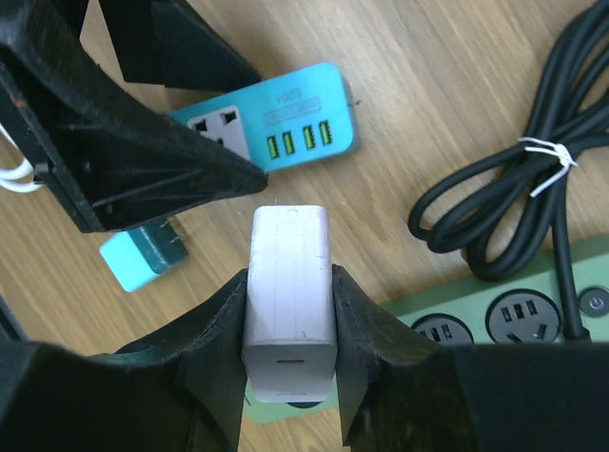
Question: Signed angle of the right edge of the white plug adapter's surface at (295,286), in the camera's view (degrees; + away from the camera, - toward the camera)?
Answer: -1

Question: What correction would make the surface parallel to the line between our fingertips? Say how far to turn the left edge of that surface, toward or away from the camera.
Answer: turn it 1 degree away from the camera

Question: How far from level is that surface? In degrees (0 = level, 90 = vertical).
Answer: 52 degrees

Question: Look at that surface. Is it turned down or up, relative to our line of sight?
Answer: up

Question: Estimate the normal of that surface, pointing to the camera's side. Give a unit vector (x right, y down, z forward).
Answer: (0.00, -0.64, -0.77)

